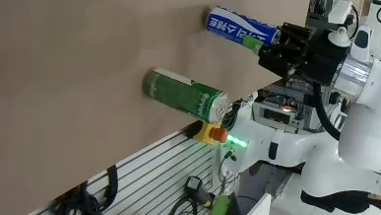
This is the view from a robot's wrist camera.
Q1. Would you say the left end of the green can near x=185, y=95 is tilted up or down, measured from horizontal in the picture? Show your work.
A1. Ends: left x=144, y=77; right x=226, y=112
Result: Up

